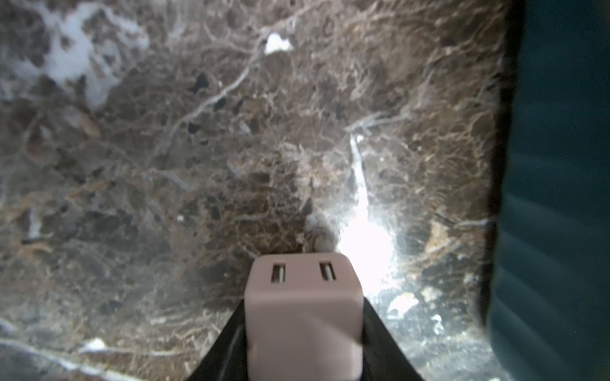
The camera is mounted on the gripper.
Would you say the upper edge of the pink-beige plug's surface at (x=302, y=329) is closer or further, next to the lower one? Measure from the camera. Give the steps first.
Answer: Normal (right, down, forward): x=0.10, y=0.16, z=-0.98
Result: Closer.
